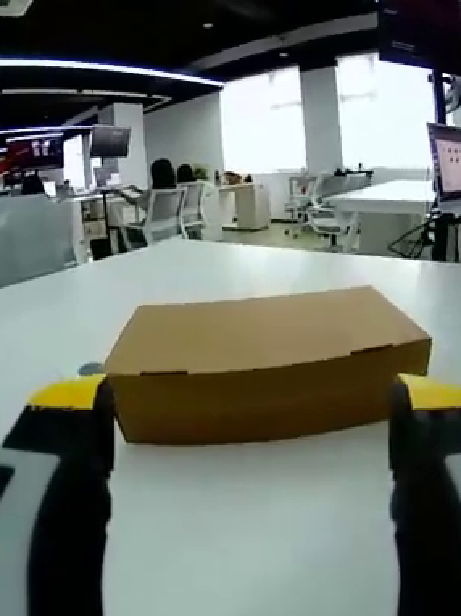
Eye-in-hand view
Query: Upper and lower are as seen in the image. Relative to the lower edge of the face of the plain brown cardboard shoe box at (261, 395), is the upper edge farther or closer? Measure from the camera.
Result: closer
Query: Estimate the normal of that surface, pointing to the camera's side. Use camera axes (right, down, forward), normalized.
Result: x=0.02, y=0.45, z=-0.89
